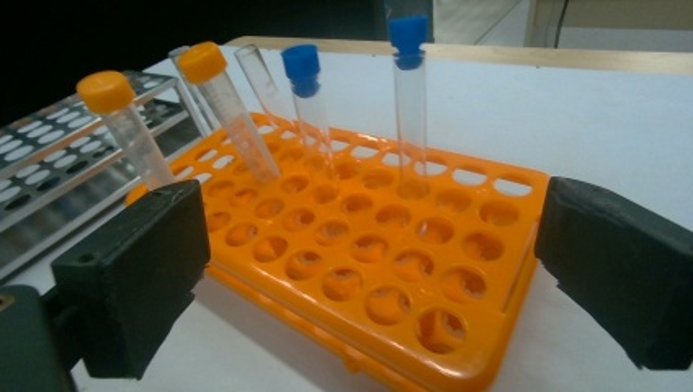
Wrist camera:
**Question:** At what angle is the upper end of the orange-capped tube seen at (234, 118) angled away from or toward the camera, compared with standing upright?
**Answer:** toward by 4 deg

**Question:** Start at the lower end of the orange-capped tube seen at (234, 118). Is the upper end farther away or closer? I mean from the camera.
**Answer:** closer

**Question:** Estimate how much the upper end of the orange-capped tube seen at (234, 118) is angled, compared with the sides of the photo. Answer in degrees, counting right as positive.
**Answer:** -30

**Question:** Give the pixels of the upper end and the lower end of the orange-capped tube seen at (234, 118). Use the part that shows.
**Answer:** (192, 47) and (270, 181)

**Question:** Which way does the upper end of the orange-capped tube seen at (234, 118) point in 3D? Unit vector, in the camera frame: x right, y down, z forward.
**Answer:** [-0.25, -0.65, -0.71]

